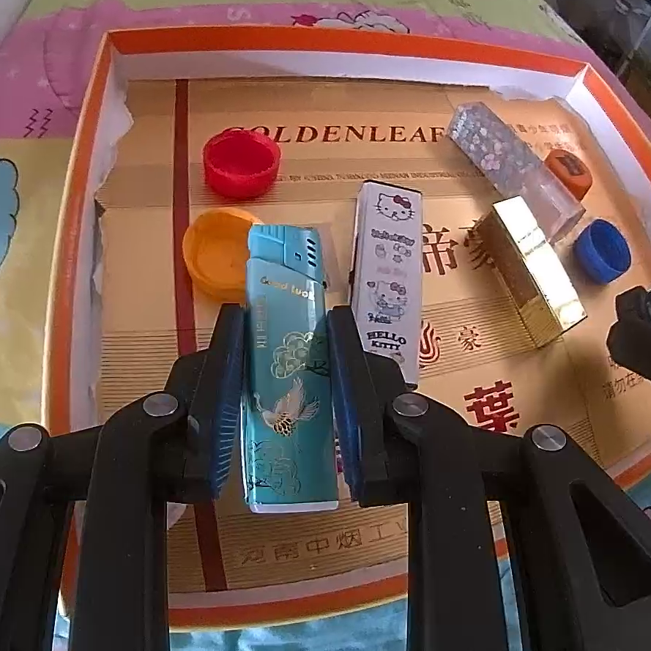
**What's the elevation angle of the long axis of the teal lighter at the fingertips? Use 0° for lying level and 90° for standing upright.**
3°.

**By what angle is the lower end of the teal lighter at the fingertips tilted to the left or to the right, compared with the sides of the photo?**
0°.

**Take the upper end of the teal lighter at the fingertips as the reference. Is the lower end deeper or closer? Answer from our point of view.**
Closer.

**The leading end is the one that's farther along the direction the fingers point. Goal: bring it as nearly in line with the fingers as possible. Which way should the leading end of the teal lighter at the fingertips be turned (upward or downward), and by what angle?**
Turn it 40° down.

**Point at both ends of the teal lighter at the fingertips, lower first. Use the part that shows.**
(287, 512) and (288, 225)

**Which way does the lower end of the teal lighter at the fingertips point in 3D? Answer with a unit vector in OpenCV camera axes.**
[0.03, 0.94, -0.33]

